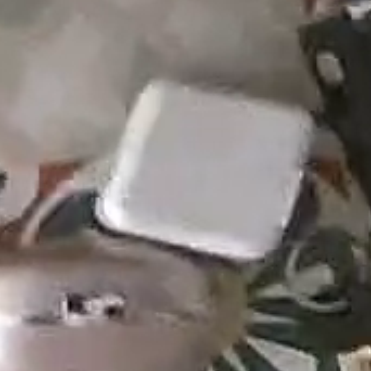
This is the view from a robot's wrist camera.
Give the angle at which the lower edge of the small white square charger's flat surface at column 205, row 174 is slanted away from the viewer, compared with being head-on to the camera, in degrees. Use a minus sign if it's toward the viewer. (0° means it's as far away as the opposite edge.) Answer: -2
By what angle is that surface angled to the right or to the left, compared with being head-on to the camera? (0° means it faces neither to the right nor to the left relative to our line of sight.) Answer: To the right by 9°.
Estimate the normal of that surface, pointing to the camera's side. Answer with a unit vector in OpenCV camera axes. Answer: [0.15, -0.03, -0.99]
